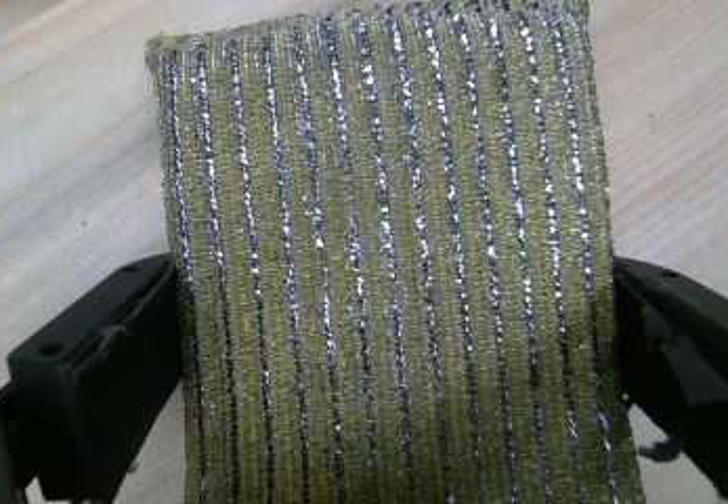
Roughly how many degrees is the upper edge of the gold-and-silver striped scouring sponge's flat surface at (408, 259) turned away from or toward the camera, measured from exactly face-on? Away from the camera by 2°
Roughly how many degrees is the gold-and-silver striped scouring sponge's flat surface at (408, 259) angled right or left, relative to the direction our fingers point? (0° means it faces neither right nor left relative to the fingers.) Left by 2°
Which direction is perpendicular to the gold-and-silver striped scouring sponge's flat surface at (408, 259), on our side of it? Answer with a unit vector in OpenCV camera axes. x=-0.01, y=-0.05, z=-1.00
